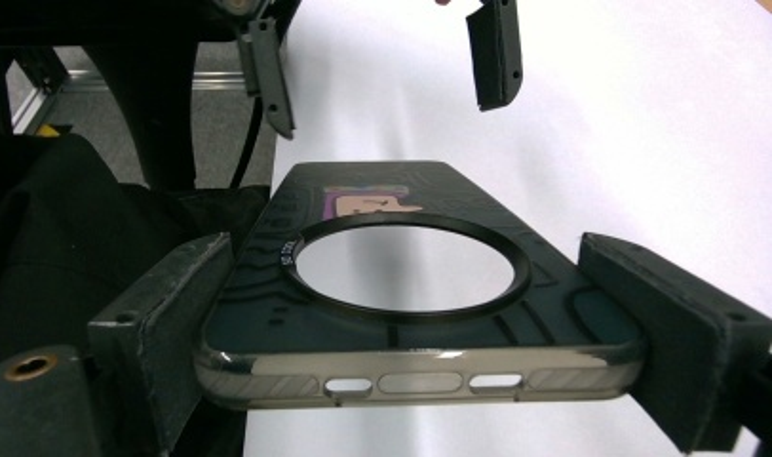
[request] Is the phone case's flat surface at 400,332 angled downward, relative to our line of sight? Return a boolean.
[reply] false
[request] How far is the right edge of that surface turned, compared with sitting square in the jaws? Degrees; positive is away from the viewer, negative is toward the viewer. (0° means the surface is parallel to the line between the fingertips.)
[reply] 0
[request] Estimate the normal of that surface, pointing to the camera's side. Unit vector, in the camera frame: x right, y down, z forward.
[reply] (0.03, -0.92, -0.38)
